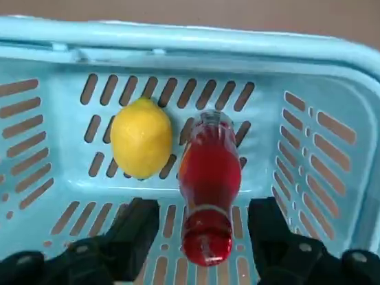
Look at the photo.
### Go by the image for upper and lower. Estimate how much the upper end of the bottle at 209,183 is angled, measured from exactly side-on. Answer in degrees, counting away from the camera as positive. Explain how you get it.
Ends: upper 211,110; lower 207,266
Axis, lower to upper (right, down, forward): (0.08, -0.51, 0.86)
Result: 56

